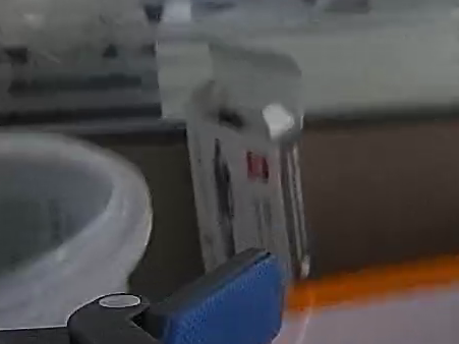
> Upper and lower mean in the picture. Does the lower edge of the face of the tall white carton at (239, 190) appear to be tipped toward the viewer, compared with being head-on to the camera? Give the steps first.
Normal (right, down, forward): [-0.71, 0.34, -0.62]
Result: Nope
